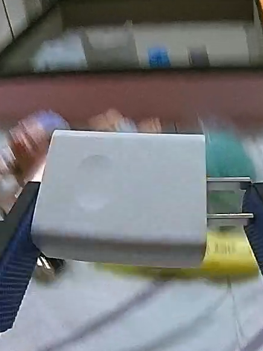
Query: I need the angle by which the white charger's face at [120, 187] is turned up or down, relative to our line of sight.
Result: 28° up
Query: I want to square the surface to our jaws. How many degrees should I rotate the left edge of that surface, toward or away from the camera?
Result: 0°
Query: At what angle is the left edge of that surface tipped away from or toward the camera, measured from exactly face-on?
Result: 4° away
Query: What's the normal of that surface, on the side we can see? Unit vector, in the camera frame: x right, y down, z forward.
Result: [-0.03, -0.50, -0.86]
